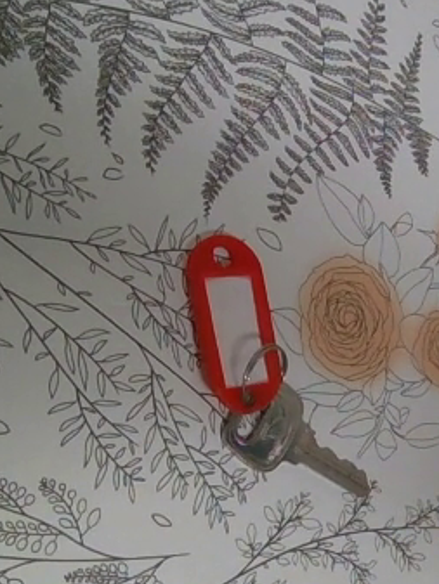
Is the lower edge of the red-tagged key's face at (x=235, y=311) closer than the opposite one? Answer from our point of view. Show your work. Normal (right, down, forward): x=0.40, y=-0.20, z=-0.89
Result: yep
